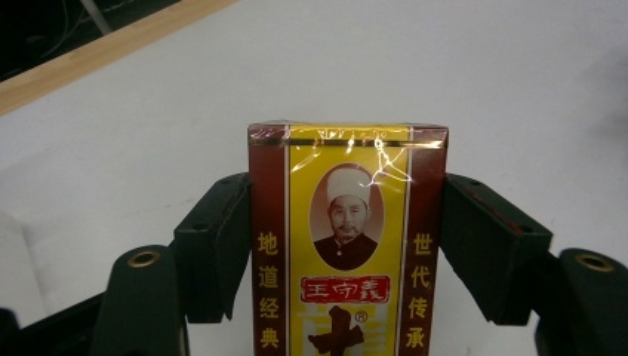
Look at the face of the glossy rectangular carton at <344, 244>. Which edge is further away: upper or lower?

lower

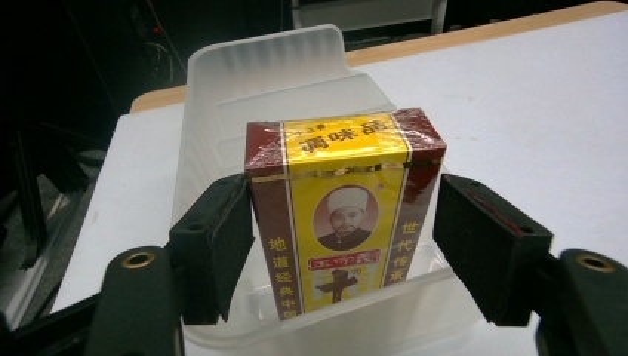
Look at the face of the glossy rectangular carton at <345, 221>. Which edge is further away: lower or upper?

lower

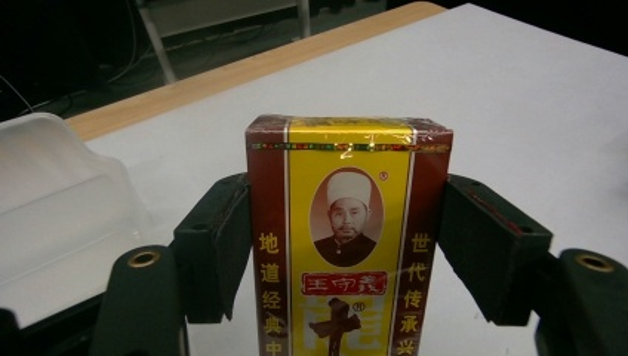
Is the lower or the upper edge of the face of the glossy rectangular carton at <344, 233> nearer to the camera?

upper

